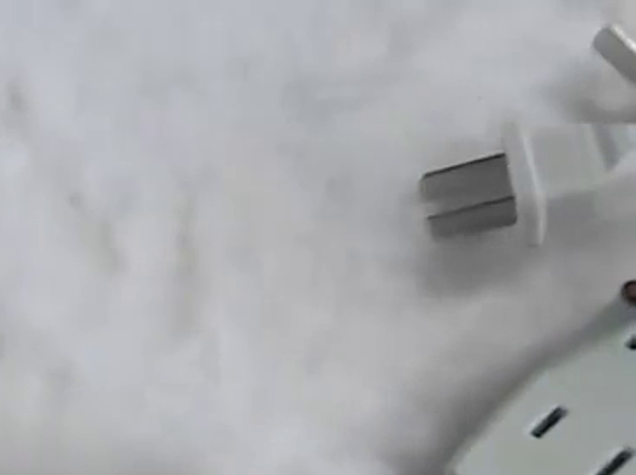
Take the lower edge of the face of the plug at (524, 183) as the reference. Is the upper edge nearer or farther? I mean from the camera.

Farther.

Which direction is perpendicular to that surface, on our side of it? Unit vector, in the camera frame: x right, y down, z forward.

(0.03, -0.27, -0.96)

